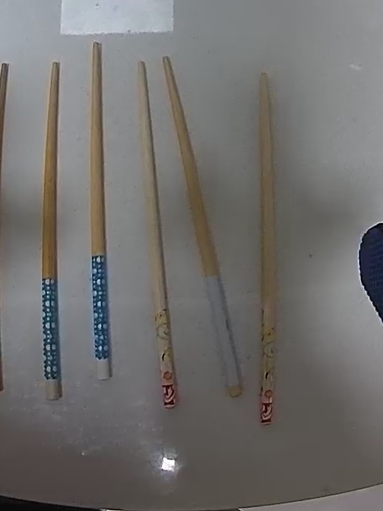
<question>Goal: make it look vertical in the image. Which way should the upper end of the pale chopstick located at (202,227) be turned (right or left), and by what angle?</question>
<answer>turn it right by 12°</answer>
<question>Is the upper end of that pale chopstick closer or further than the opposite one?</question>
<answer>further</answer>
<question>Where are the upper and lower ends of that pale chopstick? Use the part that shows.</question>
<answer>(166,56) and (237,396)</answer>
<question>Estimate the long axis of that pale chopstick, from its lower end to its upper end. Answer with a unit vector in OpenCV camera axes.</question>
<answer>(-0.19, -0.97, 0.16)</answer>
